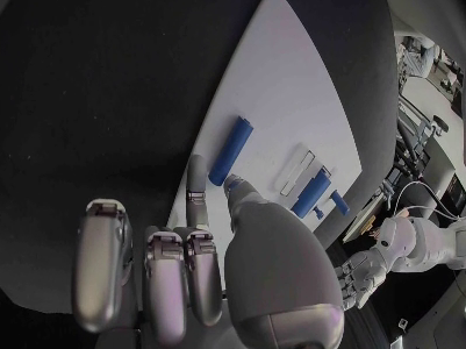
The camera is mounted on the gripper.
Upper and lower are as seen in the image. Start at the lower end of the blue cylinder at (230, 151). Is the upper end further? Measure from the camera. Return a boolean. False
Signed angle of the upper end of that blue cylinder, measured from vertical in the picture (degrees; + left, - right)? -27
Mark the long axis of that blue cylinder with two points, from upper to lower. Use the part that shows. (246, 120) and (214, 183)
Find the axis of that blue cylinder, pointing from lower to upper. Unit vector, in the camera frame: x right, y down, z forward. x=0.53, y=-0.78, z=-0.34
